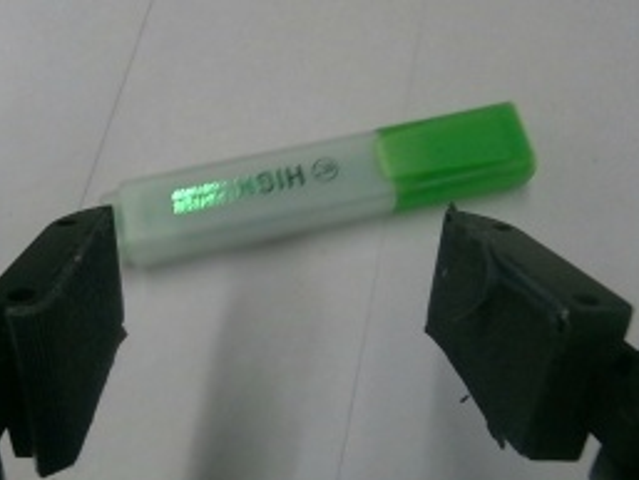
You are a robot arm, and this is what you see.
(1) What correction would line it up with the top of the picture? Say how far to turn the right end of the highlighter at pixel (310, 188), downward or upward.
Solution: turn it 13 degrees downward
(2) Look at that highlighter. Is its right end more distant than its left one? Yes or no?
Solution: yes
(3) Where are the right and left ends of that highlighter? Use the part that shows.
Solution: (531, 139) and (113, 233)
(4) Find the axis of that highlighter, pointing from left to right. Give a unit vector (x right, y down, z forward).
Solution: [0.97, -0.21, 0.14]
